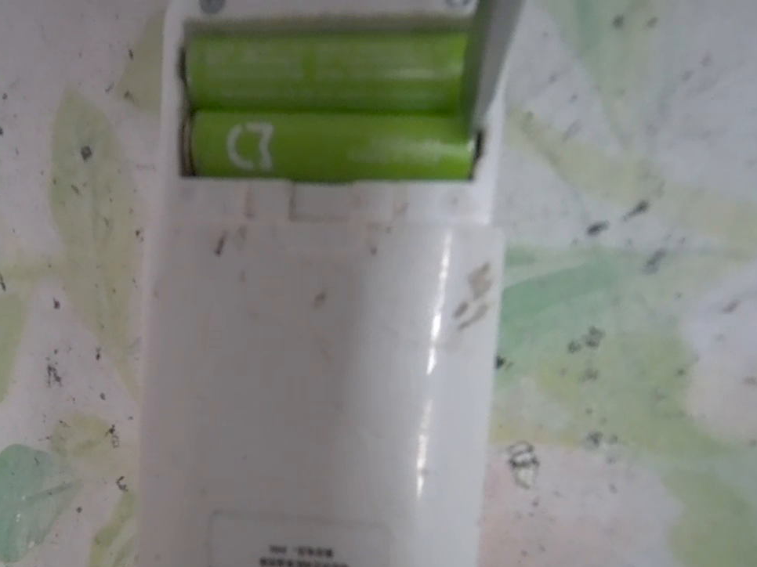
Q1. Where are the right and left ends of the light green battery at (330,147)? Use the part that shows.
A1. (475,149) and (189,144)

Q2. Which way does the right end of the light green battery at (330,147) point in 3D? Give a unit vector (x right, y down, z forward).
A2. (1.00, 0.07, 0.01)

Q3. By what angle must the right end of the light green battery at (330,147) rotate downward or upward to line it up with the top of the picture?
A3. turn it 1° up

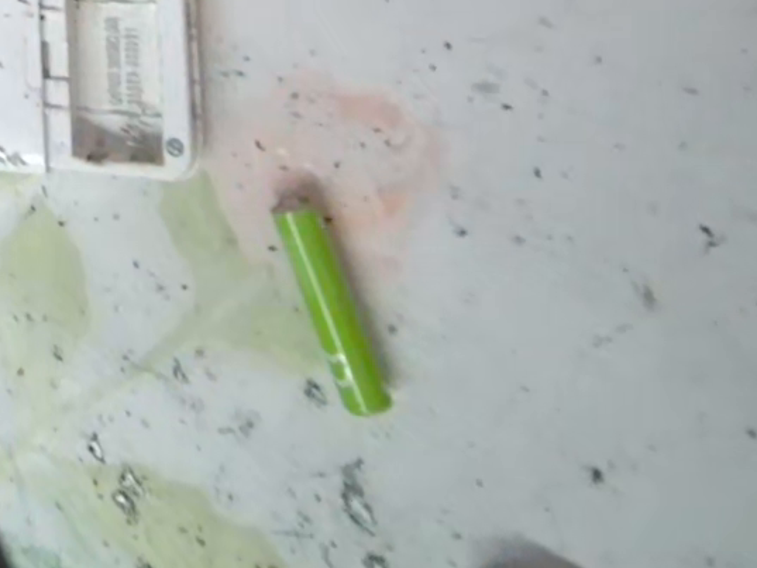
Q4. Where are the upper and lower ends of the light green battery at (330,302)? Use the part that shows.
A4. (291,199) and (372,415)

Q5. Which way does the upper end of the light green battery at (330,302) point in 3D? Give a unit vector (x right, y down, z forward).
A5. (-0.27, -0.92, -0.27)

